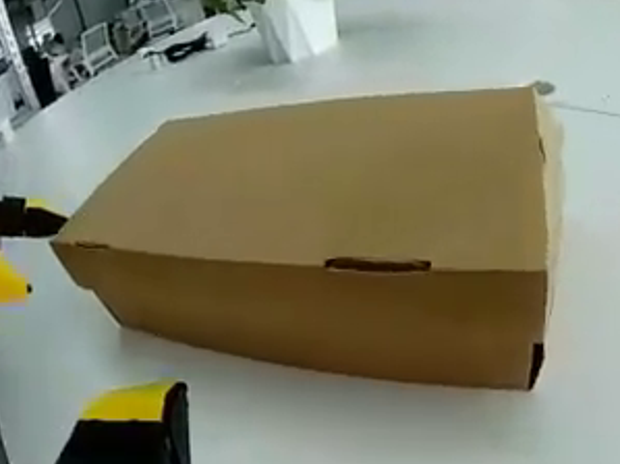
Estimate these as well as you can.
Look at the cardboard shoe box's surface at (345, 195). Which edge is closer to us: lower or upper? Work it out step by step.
Normal (right, down, forward): [-0.31, -0.74, -0.59]
Result: the lower edge
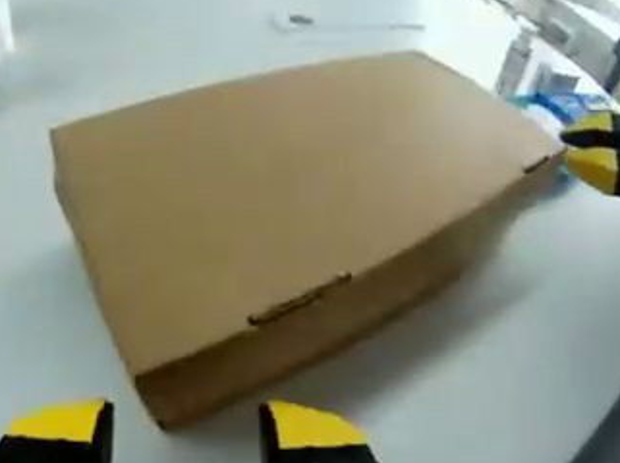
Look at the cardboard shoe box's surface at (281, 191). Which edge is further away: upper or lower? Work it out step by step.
Normal (right, down, forward): [0.17, -0.63, -0.76]
Result: the upper edge
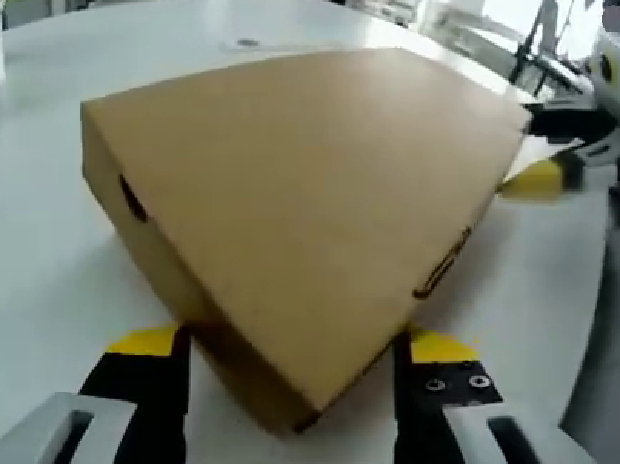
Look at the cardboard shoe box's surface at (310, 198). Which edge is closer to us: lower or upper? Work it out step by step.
Normal (right, down, forward): [0.23, -0.61, -0.76]
Result: the lower edge
